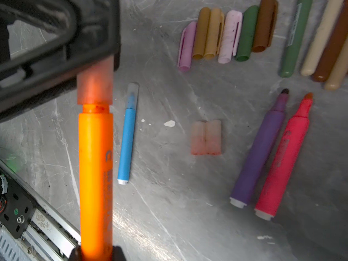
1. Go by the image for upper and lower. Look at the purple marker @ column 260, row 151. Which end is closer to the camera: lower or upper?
Lower.
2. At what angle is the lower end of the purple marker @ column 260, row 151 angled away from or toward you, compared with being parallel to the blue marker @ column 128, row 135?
Toward by 3°.
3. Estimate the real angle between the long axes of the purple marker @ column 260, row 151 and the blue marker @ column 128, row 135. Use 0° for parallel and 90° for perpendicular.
18°.
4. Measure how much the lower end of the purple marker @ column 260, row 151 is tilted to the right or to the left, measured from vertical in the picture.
Left by 23°.
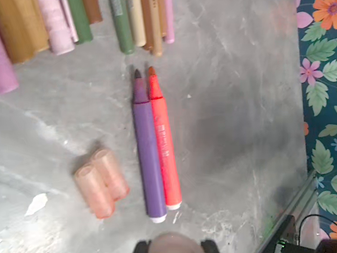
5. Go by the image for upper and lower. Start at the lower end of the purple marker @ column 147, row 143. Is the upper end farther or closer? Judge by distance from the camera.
Closer.
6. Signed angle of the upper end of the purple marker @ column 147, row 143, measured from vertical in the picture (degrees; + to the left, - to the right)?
8
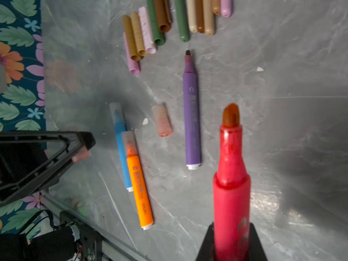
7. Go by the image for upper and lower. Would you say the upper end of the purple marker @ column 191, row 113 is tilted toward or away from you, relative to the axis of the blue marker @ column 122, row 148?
Toward.
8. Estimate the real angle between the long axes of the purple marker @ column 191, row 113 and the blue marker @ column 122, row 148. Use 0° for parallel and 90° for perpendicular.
16°.
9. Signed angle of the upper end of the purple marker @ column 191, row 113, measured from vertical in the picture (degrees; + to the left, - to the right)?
3
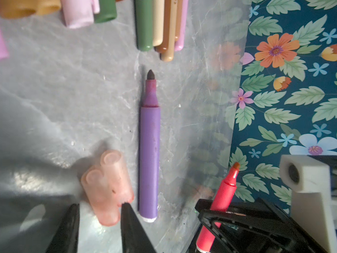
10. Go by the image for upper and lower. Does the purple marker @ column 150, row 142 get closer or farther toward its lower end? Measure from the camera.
Farther.
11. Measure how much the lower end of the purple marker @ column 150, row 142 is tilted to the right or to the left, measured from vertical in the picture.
Left by 1°.
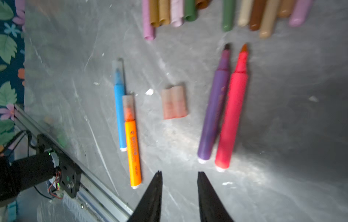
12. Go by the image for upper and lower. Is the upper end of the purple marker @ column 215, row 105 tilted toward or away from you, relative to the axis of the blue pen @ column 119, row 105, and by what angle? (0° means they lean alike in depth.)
Toward by 5°.
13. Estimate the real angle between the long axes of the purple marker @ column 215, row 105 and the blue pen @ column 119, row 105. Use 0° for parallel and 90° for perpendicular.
17°.
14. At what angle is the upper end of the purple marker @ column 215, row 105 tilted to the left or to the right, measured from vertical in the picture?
Right by 13°.
